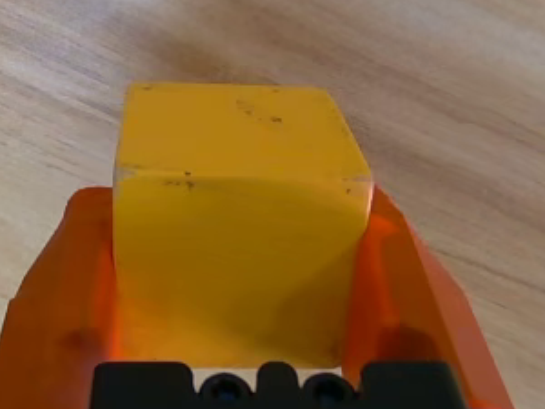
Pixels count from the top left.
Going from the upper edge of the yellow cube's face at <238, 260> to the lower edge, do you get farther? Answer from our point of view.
yes
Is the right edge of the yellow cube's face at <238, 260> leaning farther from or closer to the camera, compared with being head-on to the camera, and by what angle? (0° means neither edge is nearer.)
5° farther from the camera
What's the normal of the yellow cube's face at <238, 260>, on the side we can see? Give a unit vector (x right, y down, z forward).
[0.11, 0.52, -0.85]
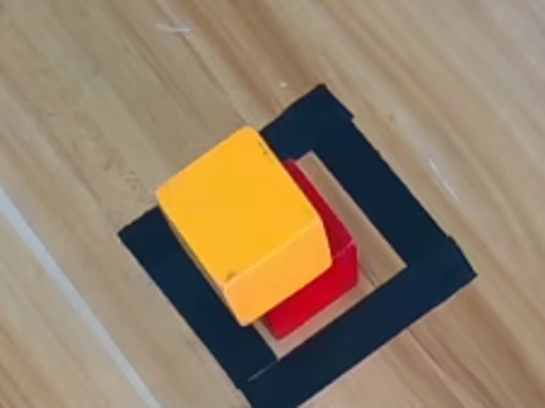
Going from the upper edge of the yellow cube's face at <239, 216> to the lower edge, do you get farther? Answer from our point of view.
no
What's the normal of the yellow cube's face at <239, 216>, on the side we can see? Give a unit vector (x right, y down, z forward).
[-0.13, -0.43, -0.89]
